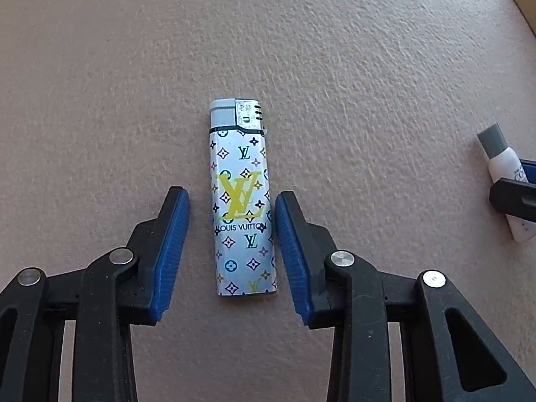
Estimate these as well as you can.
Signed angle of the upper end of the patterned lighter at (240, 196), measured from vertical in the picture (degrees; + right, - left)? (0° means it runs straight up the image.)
-5
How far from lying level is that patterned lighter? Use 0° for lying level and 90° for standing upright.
1°
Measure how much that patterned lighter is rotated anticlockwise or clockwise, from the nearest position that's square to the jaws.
anticlockwise by 6°
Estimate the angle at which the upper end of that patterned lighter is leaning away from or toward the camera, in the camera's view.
away by 10°
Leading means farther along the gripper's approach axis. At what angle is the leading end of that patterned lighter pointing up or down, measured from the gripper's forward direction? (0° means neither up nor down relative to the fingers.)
up by 50°
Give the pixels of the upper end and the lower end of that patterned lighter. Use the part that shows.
(232, 98) and (249, 294)
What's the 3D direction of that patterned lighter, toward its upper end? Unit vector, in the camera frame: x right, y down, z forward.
(-0.11, -0.99, 0.13)
